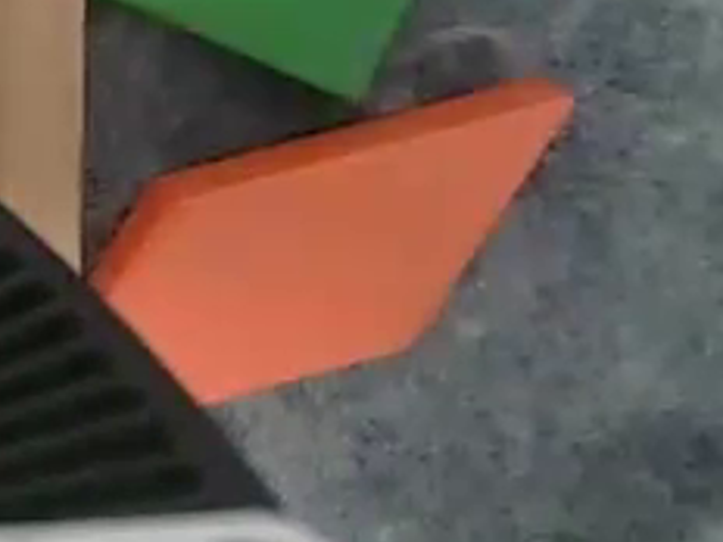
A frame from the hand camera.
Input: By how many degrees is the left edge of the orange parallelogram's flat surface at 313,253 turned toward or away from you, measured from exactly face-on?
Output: 26° toward me.
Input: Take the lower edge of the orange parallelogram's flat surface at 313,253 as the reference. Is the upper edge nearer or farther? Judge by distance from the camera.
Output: Nearer.
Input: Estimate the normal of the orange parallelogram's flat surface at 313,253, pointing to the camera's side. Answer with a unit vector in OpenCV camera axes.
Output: [0.43, 0.36, -0.83]
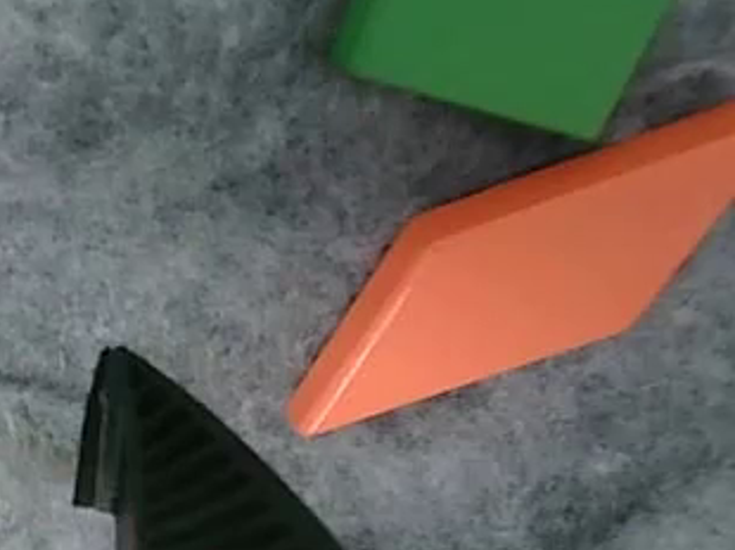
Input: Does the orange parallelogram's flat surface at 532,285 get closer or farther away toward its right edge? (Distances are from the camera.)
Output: Farther away.
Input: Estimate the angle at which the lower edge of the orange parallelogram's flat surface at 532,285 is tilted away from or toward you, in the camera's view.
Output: 32° away from me.
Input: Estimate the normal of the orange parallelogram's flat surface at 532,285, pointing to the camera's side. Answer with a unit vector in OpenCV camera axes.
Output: [0.33, 0.48, -0.82]
